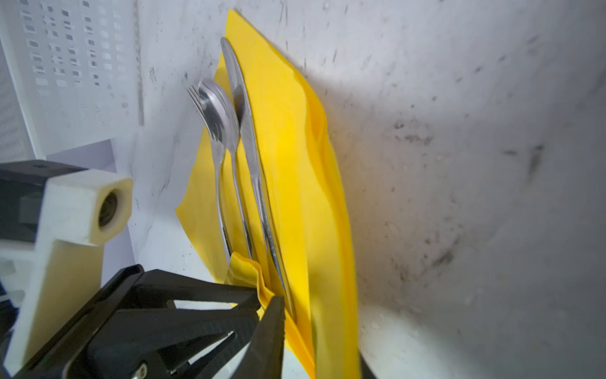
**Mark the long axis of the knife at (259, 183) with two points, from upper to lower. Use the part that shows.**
(226, 36) and (291, 323)

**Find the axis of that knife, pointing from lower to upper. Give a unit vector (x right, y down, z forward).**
[-0.24, -0.97, -0.03]

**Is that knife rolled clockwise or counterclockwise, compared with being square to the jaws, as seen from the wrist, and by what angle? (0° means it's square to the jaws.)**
15° counterclockwise

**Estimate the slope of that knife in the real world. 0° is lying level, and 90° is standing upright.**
0°

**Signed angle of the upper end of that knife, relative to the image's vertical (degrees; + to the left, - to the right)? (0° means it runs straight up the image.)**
13

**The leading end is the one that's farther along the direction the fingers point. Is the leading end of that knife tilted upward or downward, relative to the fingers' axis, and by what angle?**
63° upward

